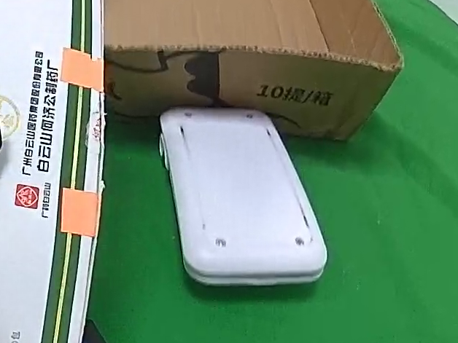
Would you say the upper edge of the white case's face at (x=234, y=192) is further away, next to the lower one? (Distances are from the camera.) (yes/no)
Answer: yes
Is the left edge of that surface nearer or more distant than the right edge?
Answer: nearer
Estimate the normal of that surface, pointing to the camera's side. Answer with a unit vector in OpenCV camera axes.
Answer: x=0.18, y=-0.74, z=-0.65
